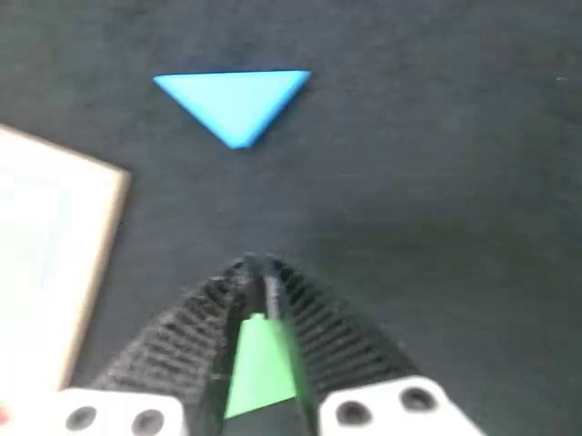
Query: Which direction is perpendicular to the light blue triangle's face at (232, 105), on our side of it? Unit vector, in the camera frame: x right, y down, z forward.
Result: x=0.08, y=0.16, z=-0.98
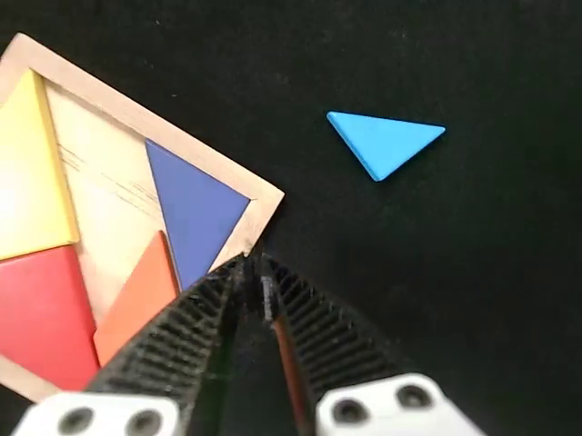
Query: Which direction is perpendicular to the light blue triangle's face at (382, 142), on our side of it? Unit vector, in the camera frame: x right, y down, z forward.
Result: x=0.06, y=-0.06, z=-1.00
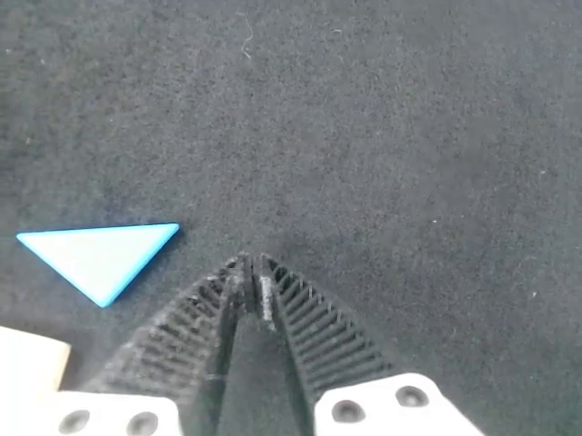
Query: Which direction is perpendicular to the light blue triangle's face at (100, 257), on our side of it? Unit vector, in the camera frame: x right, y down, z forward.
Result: x=0.18, y=-0.10, z=-0.98
